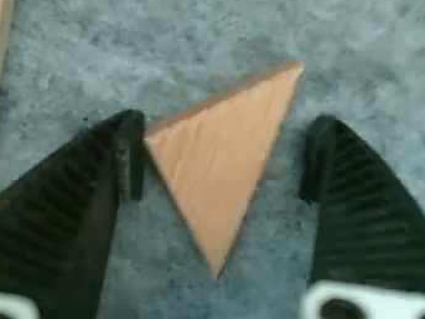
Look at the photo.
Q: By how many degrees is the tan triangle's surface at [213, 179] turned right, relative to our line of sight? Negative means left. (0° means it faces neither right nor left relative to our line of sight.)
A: 8
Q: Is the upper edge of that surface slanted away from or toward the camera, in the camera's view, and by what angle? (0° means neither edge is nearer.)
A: 31 degrees toward
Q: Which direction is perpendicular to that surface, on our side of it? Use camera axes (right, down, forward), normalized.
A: [0.12, 0.49, -0.86]
